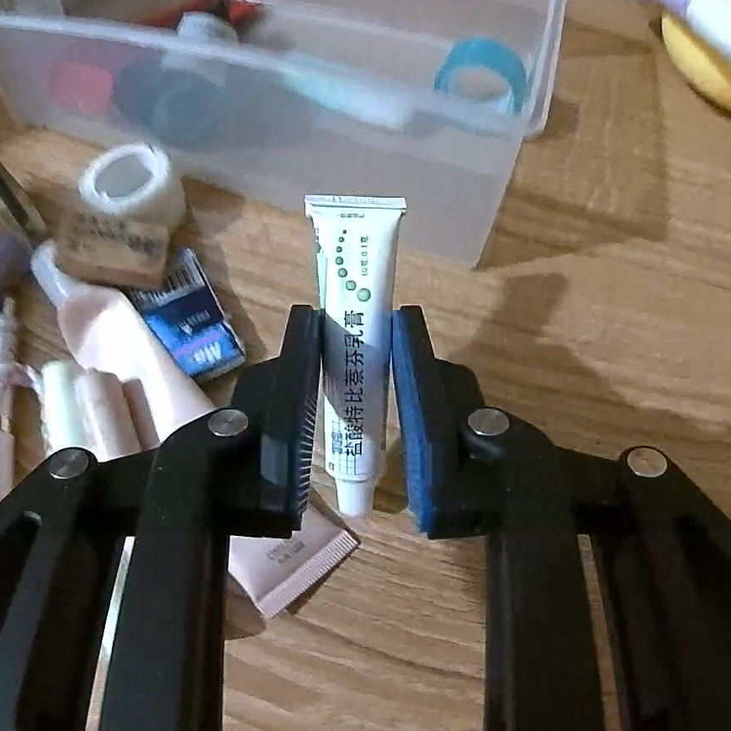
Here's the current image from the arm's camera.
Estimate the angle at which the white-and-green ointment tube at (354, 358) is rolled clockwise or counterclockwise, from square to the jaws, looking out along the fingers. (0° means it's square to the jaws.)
0°
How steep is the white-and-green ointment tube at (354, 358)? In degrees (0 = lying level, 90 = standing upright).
37°
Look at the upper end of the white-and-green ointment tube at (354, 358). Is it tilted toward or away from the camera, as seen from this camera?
toward
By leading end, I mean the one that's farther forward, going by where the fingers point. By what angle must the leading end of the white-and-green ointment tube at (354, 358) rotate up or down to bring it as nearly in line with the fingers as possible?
turn it down by 71°
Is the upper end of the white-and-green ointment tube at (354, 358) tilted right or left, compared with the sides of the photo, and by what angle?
0°
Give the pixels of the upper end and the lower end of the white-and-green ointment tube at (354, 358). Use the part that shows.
(354, 196) and (354, 518)
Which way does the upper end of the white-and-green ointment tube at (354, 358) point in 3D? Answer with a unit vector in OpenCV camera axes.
(0.00, -0.97, -0.25)
